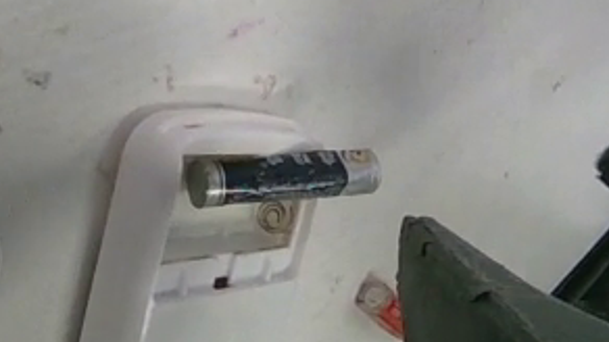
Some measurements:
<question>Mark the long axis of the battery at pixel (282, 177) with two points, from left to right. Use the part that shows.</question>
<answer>(184, 185) and (380, 169)</answer>
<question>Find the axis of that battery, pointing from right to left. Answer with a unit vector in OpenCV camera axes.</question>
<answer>[-0.76, 0.06, -0.64]</answer>
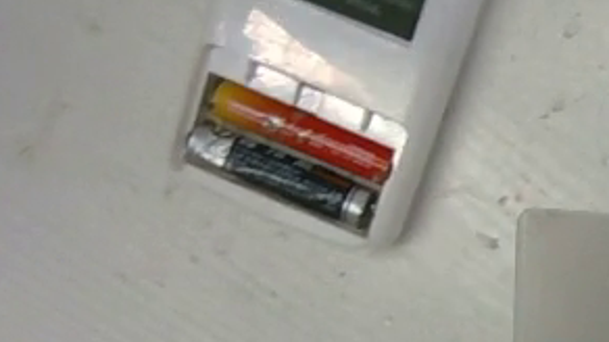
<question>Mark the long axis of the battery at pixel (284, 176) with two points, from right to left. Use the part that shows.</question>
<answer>(372, 213) and (188, 136)</answer>
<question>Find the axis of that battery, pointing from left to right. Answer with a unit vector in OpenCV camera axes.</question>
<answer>[0.87, 0.37, -0.33]</answer>
